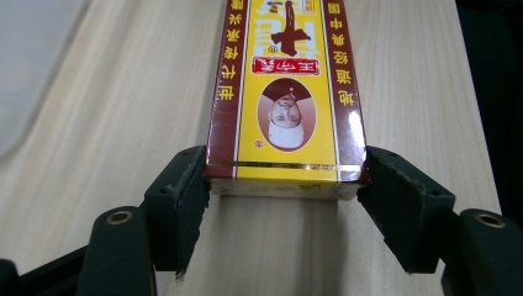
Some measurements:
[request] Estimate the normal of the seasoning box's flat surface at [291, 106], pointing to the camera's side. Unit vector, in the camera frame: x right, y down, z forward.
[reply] [0.00, -0.39, -0.92]
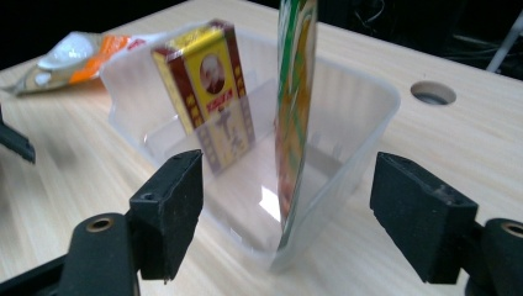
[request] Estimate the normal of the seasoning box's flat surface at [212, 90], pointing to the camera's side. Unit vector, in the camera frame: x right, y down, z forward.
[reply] [0.70, 0.45, -0.55]
